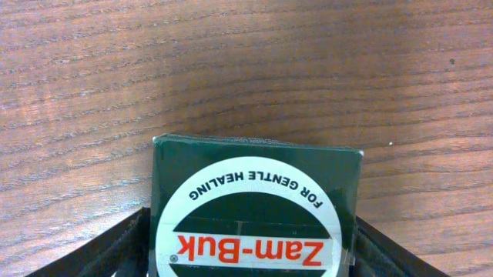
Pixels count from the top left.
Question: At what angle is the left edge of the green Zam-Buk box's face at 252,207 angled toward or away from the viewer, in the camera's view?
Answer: toward the viewer by 4°

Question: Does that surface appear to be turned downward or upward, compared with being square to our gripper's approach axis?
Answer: upward

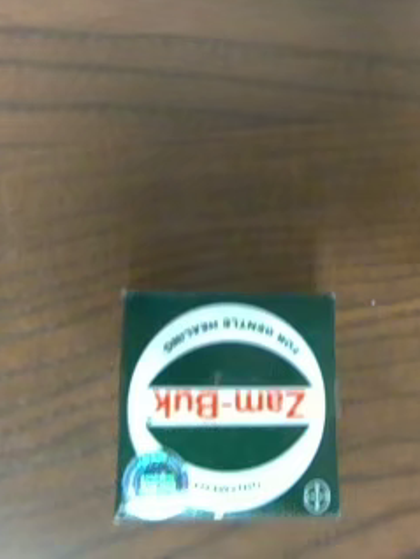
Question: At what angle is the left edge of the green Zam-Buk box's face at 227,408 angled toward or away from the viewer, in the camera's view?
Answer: toward the viewer by 8°

